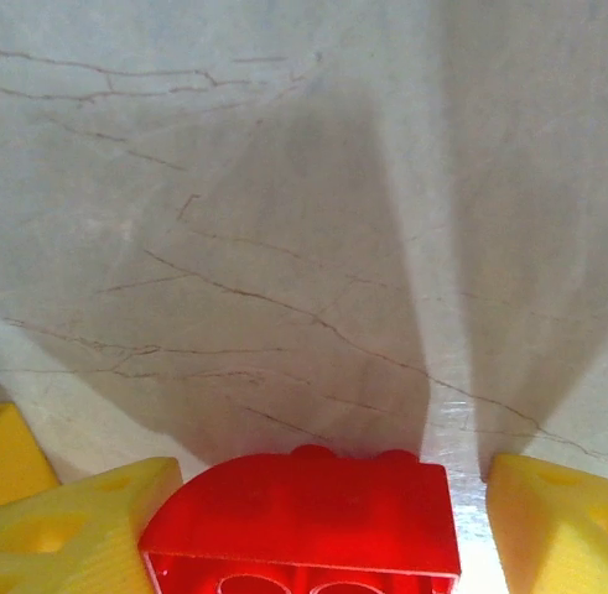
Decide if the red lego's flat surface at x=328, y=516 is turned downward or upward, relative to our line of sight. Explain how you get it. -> Normal (right, down, forward): [-0.04, -0.91, -0.41]
Result: Up.
